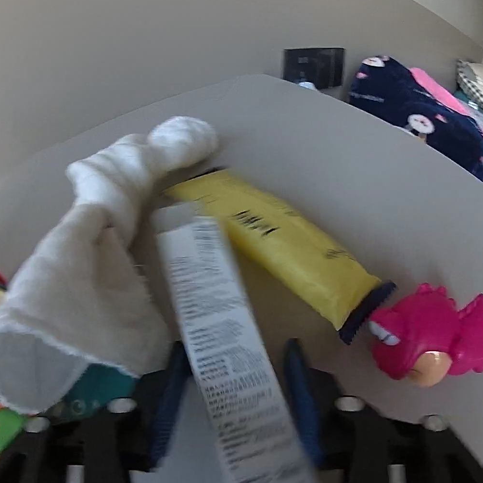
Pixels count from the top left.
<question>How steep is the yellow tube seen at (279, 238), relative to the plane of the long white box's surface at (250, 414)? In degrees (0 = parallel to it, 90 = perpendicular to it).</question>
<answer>3°</answer>
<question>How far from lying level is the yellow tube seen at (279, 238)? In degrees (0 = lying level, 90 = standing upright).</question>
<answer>2°</answer>
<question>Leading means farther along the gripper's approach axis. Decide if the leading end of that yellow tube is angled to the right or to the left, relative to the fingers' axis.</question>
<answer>to the left</answer>
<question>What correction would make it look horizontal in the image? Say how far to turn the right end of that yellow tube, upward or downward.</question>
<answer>turn it 38° upward</answer>
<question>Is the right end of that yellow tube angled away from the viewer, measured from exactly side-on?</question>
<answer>nope</answer>
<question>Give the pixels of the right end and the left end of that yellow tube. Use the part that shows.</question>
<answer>(372, 316) and (182, 166)</answer>
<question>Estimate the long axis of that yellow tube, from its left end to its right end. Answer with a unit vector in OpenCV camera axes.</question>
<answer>(0.63, 0.55, -0.55)</answer>
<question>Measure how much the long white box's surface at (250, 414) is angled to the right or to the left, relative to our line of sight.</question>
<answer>0°</answer>
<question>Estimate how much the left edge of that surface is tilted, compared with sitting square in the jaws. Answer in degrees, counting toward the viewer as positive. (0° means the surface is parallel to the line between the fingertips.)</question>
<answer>-3</answer>
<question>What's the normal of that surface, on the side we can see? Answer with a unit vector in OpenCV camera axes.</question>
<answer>(-0.04, -0.64, -0.77)</answer>
